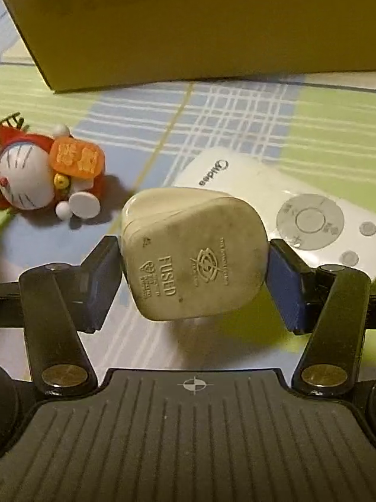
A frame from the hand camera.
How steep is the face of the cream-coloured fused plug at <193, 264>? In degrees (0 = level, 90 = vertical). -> 55 degrees
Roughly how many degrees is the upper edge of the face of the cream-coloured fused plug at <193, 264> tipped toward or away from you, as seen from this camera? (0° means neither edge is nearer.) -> toward me by 23 degrees
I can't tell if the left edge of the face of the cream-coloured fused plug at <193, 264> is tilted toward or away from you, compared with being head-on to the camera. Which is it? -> toward me
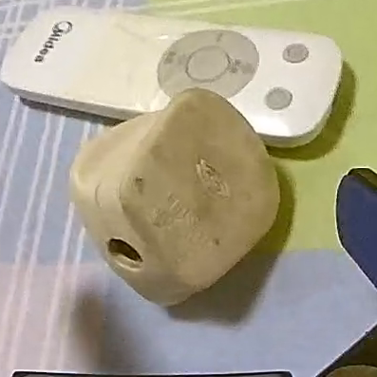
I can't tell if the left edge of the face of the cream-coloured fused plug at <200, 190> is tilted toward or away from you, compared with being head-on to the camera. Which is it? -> toward me
